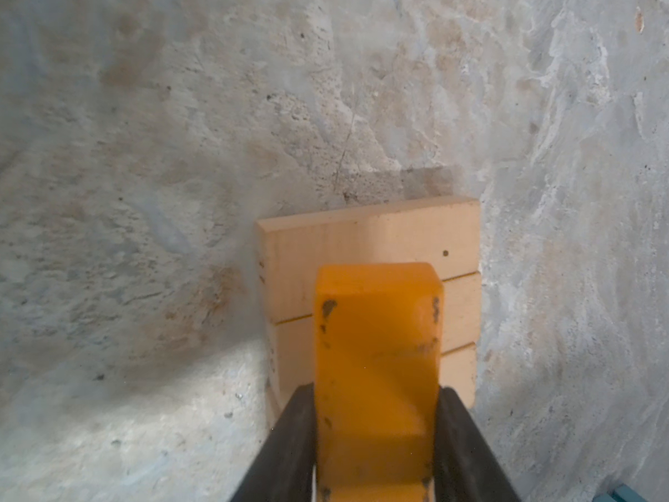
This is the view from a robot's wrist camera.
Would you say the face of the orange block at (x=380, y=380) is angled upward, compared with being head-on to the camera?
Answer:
no
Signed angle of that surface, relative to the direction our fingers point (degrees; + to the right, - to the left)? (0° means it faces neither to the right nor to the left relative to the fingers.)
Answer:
4
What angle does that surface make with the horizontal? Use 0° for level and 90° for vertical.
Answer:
23°
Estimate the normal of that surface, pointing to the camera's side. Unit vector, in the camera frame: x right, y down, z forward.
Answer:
(-0.01, 0.25, -0.97)
